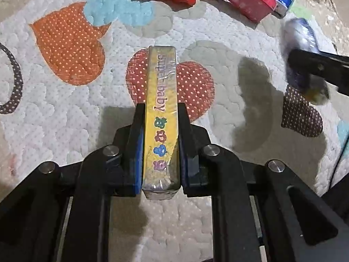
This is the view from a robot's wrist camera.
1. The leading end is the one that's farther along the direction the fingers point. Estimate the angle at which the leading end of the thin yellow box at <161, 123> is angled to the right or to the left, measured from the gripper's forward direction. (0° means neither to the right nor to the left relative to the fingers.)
to the right by 1 degree
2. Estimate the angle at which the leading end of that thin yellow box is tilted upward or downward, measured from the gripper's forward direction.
upward by 34 degrees
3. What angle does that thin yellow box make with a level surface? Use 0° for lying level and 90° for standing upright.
8 degrees
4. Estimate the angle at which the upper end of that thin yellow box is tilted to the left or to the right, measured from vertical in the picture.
to the right by 1 degree
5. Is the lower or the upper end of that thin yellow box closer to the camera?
the lower end
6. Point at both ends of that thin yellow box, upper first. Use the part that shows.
<162, 46> and <160, 199>
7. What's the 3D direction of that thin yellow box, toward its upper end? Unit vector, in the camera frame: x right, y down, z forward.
x=-0.02, y=-0.94, z=0.35
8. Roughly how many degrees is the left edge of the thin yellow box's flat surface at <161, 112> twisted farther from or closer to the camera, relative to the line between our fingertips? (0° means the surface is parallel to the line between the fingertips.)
0 degrees
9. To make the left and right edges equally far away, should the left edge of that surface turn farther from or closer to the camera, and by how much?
turn it farther from the camera by 1 degree
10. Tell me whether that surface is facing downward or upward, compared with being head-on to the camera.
upward
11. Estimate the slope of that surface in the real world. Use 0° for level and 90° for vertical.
10 degrees
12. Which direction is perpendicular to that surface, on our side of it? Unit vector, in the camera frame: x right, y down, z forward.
x=0.07, y=-0.34, z=-0.94
